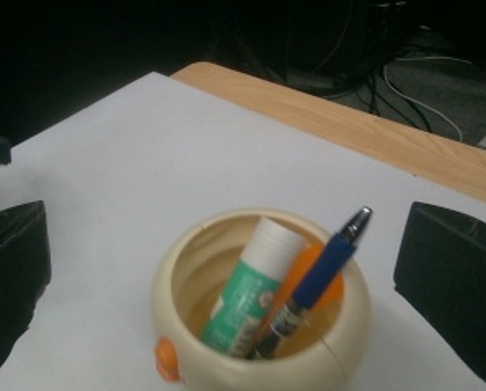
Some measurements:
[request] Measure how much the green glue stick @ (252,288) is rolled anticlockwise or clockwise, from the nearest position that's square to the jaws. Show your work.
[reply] Ends: upper (284,227); lower (218,352)
Axis, lower to upper (right, down, forward): (0.46, -0.89, 0.02)
Fingers: (-0.16, -0.31, 0.94)
Result: clockwise by 27 degrees
